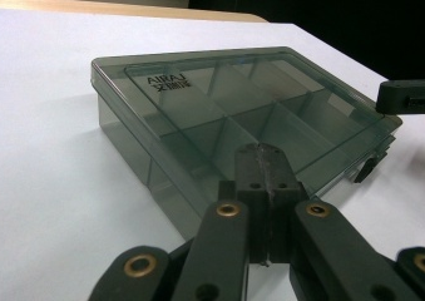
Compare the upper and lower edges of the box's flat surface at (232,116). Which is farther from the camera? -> The upper edge
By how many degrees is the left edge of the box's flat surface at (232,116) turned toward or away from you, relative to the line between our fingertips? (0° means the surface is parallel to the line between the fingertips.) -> Toward me by 16°
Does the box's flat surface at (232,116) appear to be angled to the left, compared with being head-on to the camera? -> Nope
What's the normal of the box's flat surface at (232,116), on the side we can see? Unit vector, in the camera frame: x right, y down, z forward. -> [0.24, -0.73, -0.63]
